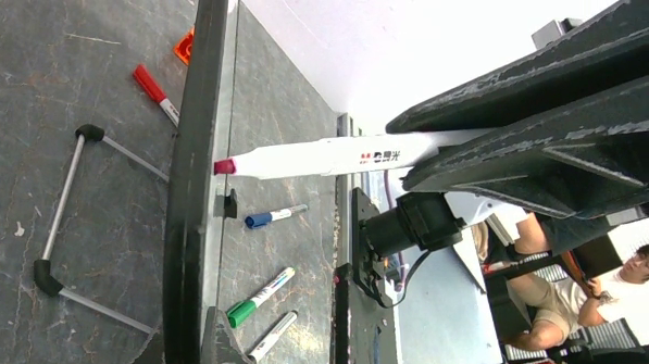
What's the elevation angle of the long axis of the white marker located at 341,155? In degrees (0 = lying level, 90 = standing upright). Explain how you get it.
Ends: right 489,137; left 214,171
Axis, left to right (right, down, forward): [0.80, -0.10, 0.59]
Up: [0.81, -0.45, -0.37]
Result: 29°
